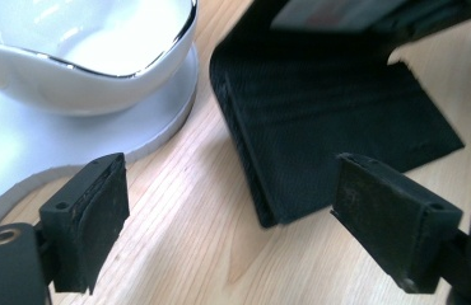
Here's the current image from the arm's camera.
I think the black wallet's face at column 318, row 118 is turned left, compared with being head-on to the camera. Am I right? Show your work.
Normal (right, down, forward): (0.40, -0.32, -0.86)
Result: No.
